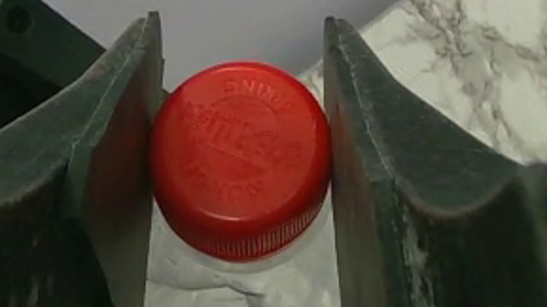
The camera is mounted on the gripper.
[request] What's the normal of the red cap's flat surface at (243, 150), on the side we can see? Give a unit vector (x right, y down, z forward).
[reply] (-0.02, -0.36, -0.93)
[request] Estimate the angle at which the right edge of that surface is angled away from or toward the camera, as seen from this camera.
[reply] 3° toward.
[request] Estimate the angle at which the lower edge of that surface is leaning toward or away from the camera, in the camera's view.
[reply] 21° toward.
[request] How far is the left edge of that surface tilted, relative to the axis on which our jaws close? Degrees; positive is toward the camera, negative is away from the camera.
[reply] 0
